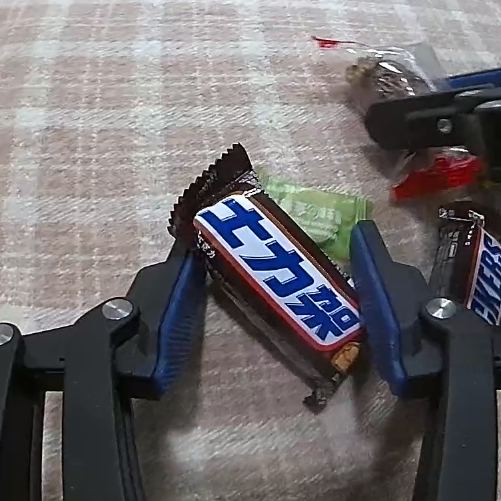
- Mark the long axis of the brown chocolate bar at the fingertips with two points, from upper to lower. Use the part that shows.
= x=196, y=170 and x=358, y=380
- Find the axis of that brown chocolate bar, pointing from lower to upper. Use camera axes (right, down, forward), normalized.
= x=-0.59, y=-0.80, z=0.12
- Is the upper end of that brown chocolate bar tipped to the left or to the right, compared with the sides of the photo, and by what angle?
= 38 degrees left
